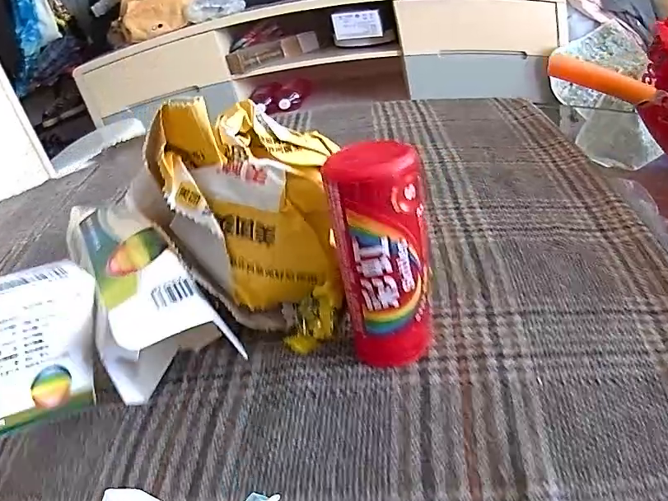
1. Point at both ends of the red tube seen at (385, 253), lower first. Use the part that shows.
(397, 367) and (367, 140)
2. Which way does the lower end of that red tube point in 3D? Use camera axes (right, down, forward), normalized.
[0.16, 0.85, 0.50]
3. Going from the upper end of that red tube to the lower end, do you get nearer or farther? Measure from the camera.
farther
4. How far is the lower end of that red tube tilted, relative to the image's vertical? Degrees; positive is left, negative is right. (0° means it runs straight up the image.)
-8
